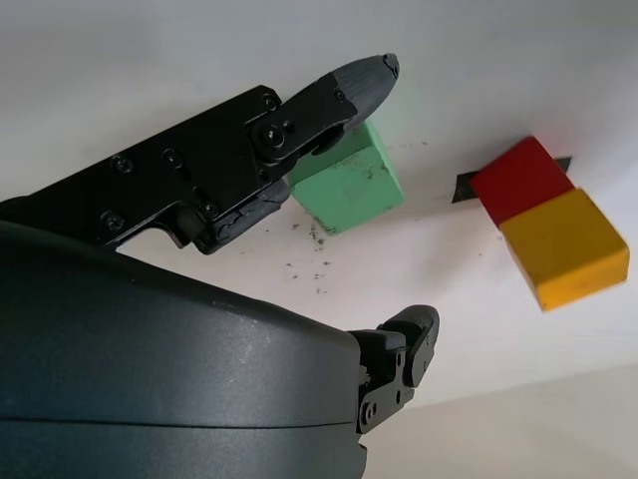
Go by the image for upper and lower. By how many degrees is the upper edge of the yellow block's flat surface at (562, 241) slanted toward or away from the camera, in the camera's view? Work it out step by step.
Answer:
Normal (right, down, forward): [-0.55, -0.38, -0.75]
Result: 22 deg away.
